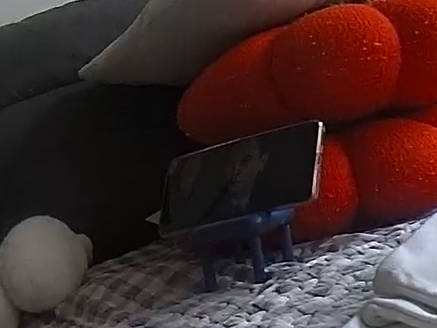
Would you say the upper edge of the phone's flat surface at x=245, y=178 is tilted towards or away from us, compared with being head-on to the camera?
Away.
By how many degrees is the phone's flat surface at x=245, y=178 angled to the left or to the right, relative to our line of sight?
Left by 36°.
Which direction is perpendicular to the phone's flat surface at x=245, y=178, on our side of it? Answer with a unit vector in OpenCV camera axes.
[-0.58, -0.34, -0.74]
